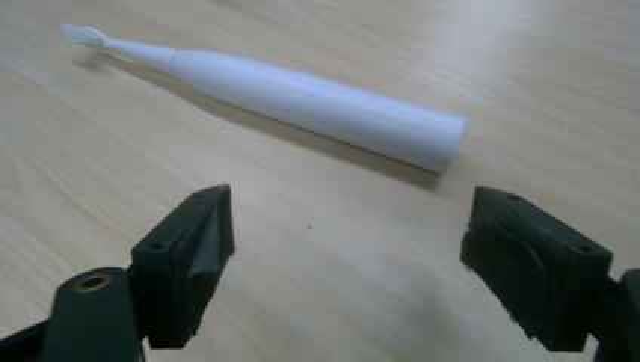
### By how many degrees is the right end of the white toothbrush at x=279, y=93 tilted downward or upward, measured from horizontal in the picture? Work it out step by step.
Ends: right x=456, y=147; left x=60, y=27
Result: downward by 17°

